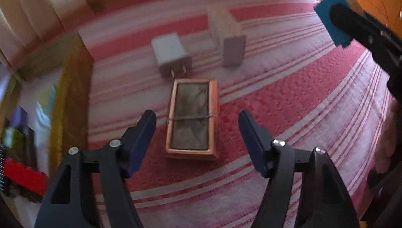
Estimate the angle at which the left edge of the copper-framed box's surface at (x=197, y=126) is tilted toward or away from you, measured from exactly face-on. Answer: 9 degrees away
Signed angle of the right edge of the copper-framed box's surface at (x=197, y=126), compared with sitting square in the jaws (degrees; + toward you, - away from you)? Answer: 9
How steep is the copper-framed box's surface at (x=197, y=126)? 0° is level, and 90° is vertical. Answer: 6 degrees
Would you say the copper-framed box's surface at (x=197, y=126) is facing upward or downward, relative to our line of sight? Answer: up
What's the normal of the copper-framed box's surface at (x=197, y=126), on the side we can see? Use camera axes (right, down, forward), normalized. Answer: x=-0.12, y=-0.42, z=-0.90
